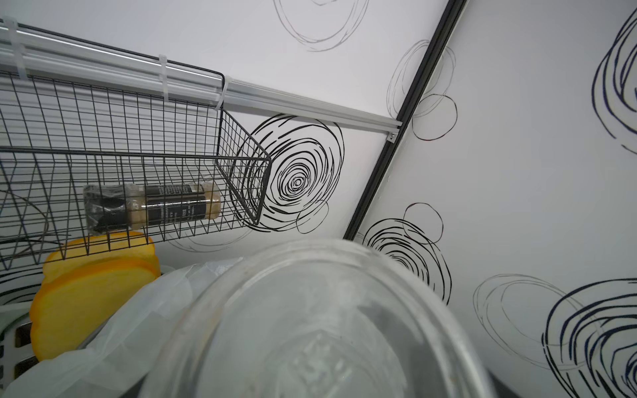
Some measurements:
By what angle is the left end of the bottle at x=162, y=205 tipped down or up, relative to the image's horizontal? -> Down by 5 degrees.
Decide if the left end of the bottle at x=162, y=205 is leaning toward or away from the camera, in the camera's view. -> Toward.
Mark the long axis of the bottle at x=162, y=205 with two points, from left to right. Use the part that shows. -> x=85, y=212 and x=220, y=200
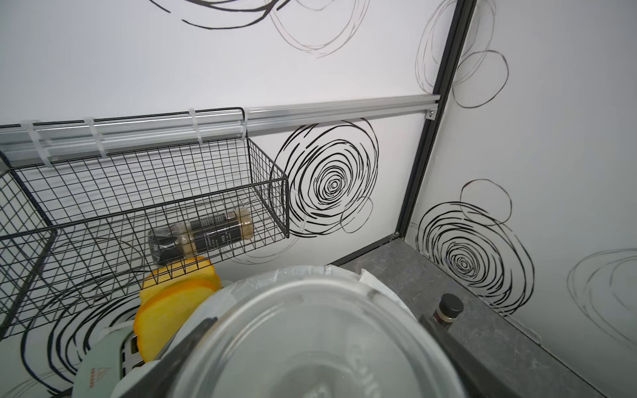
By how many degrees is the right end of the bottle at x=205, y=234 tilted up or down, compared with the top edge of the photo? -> Up by 15 degrees.
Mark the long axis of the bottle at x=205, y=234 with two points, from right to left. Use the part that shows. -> x=252, y=221 and x=149, y=249
